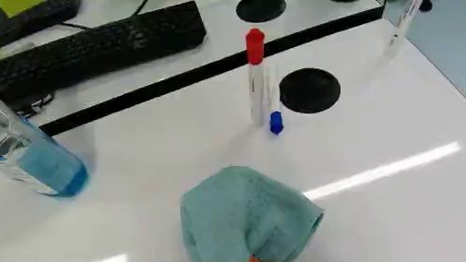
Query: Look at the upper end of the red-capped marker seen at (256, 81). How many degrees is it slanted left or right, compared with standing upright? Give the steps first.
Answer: Ends: upper (254, 27); lower (258, 125)
Axis, lower to upper (right, down, forward): (-0.13, -0.66, -0.74)
Up: (-0.11, -0.67, -0.73)
Result: Left by 1 degree
